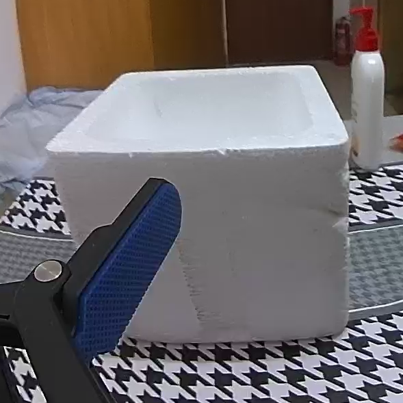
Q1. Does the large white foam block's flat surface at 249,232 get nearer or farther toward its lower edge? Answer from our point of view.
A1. farther

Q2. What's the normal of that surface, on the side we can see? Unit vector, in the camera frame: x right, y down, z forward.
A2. [-0.11, 0.54, -0.84]

